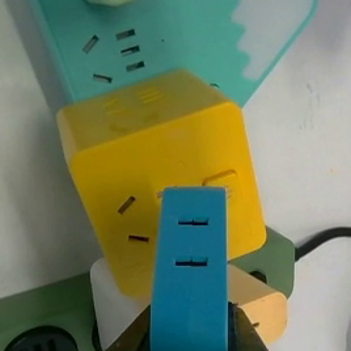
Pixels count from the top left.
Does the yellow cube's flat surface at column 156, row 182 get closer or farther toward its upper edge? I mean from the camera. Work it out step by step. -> Normal (right, down, forward): x=0.24, y=0.36, z=-0.90
Result: closer
